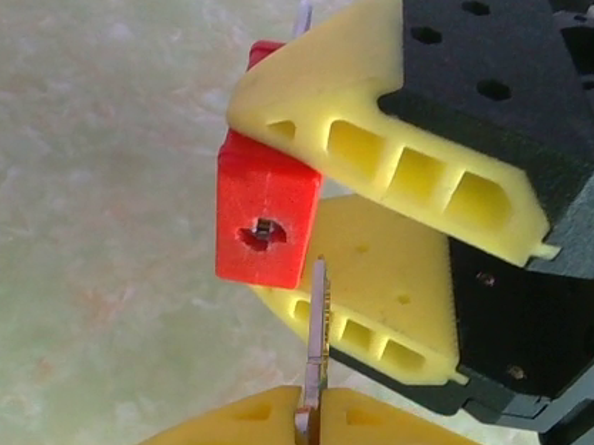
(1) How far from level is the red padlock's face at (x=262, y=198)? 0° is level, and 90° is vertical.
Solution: 80 degrees
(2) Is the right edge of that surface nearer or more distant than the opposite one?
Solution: Nearer
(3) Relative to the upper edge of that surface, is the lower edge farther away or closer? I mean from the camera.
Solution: Farther away
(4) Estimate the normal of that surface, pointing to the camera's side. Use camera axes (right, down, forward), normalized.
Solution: [-0.16, 0.70, -0.70]
